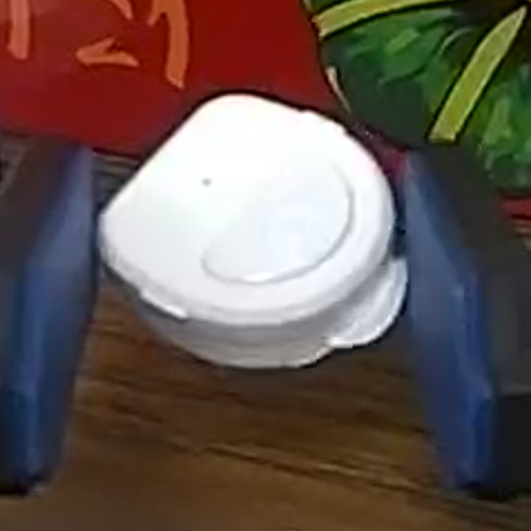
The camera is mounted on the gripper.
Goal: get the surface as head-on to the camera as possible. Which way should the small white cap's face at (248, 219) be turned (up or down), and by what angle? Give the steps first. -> Normal (right, down, forward): [-0.05, -0.65, -0.76]
Result: turn it 42 degrees down
